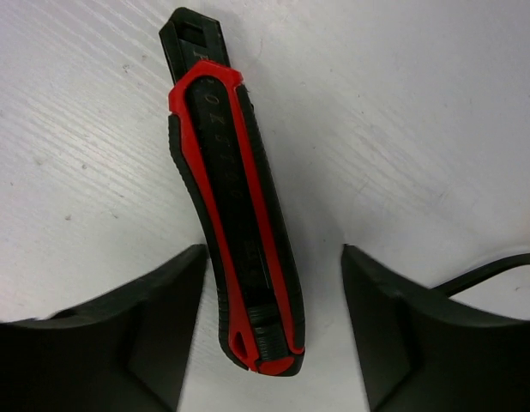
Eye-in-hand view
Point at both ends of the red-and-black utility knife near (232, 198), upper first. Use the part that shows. (185, 7) and (278, 379)
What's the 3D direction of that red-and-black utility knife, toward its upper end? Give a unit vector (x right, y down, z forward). (-0.20, -0.92, -0.34)
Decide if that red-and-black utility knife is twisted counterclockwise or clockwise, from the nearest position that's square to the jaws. Counterclockwise
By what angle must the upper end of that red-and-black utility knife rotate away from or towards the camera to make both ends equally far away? Turn it 23° away from the camera
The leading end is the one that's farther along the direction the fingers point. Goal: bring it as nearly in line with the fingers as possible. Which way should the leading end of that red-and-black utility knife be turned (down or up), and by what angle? Turn it 62° down
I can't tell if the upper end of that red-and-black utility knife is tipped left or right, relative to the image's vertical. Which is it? Left
